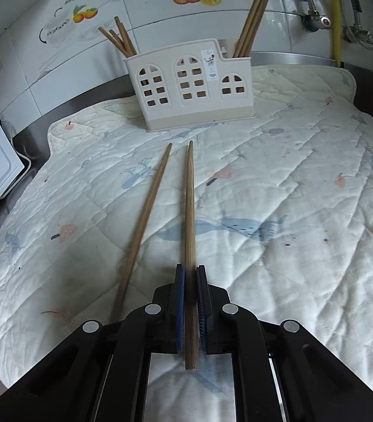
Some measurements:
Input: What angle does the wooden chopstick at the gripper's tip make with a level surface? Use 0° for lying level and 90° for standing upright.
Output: 0 degrees
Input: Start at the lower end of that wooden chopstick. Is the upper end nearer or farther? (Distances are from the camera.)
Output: farther
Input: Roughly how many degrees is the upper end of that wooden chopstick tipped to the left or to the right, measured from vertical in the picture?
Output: 1 degree to the left
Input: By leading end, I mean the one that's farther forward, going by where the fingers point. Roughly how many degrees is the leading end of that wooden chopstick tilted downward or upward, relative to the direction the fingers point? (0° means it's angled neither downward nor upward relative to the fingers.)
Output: 33 degrees upward
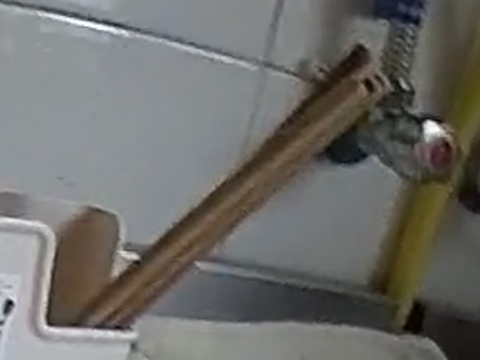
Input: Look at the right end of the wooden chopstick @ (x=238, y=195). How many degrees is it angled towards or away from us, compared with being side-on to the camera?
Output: 14 degrees towards us
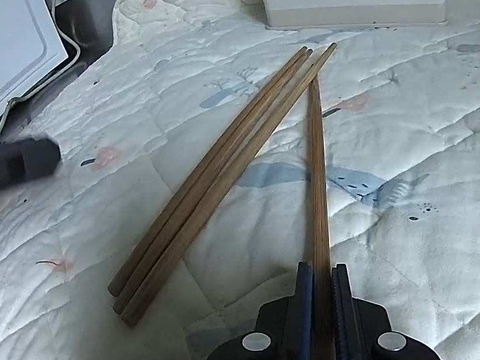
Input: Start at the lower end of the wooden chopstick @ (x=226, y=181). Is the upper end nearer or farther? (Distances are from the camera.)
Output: farther
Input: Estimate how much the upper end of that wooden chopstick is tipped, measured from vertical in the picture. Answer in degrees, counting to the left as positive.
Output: -37
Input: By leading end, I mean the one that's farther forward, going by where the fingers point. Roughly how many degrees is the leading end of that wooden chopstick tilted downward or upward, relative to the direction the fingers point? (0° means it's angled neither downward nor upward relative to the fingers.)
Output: 34 degrees upward
